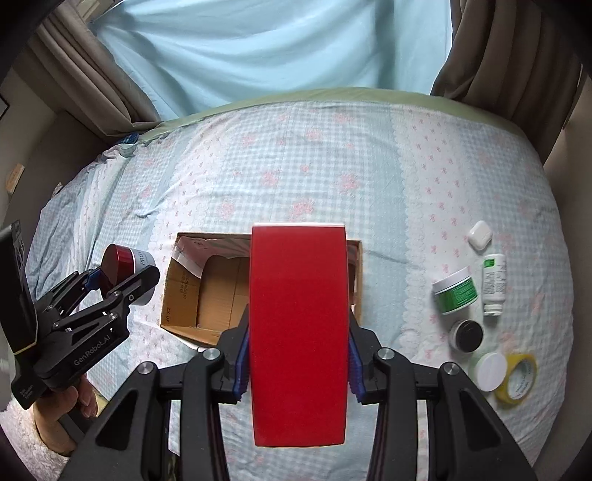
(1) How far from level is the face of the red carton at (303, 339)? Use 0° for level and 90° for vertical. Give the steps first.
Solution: Normal (right, down, forward): (-0.01, -0.24, -0.97)
Up: (-0.23, -0.33, -0.91)
Result: 14 degrees.
